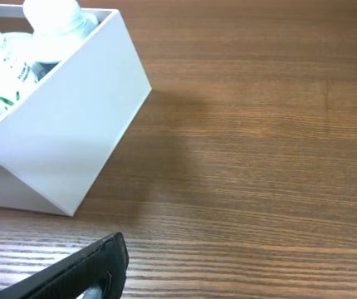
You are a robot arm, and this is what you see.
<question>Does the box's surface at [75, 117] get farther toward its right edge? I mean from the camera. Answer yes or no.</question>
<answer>yes</answer>
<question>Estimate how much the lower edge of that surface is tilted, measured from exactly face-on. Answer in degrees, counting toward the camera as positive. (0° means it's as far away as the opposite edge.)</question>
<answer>-7</answer>
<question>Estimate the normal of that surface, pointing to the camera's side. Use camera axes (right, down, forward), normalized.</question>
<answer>[0.92, 0.11, -0.38]</answer>
